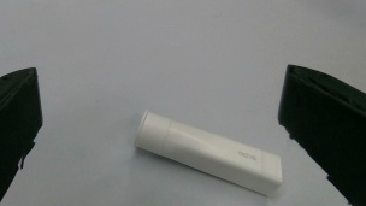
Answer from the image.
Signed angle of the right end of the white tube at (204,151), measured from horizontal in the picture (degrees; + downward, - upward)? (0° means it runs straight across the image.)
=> 20
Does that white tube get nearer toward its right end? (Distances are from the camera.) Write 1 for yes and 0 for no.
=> 0
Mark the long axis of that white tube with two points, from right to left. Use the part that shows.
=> (281,180) and (139,127)
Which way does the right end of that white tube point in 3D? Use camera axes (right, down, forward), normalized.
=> (0.94, 0.32, 0.09)
